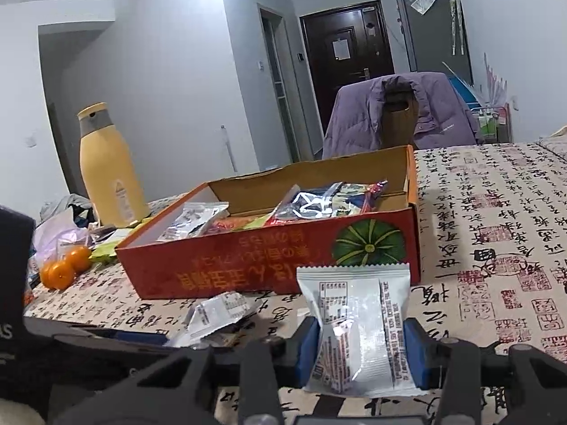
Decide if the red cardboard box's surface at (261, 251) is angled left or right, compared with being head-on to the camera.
Left
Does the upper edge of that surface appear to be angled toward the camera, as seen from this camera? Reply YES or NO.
YES
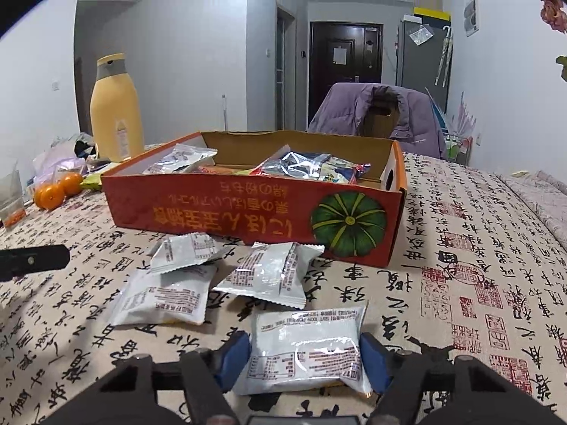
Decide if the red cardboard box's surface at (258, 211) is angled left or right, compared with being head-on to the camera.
Left
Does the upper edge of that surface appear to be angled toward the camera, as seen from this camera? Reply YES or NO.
YES
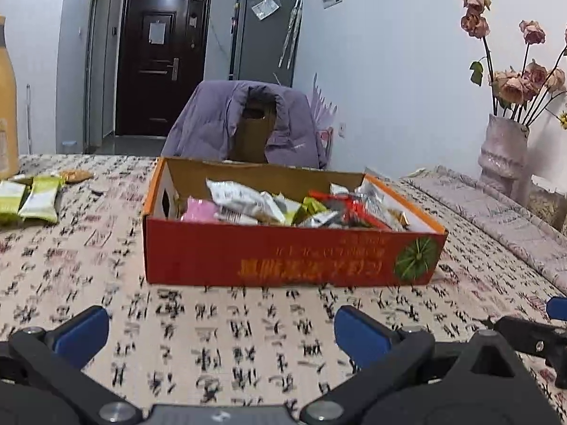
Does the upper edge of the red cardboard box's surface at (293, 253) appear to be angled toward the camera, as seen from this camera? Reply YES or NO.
YES
